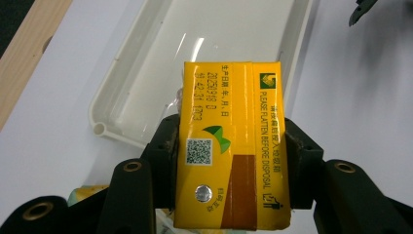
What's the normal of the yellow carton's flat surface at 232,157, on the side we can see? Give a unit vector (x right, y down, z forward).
(-0.03, -0.29, -0.96)

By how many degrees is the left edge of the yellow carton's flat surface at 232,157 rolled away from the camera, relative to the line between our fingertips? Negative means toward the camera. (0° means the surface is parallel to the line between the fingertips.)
2

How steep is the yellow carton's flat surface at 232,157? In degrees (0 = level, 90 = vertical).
3 degrees

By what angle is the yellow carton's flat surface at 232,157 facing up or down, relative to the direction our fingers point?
34 degrees up

